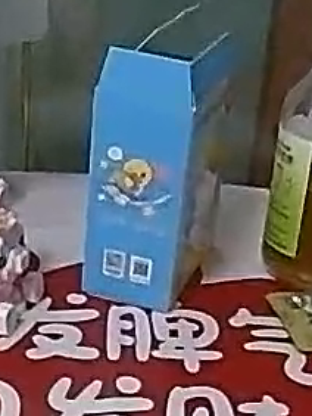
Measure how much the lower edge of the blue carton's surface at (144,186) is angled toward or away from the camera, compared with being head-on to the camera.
Away from the camera by 22°.

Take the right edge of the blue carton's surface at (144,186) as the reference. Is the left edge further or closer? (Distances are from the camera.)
Further.

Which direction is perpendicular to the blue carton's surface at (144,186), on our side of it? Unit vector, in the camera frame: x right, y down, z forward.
x=-0.30, y=0.37, z=-0.88

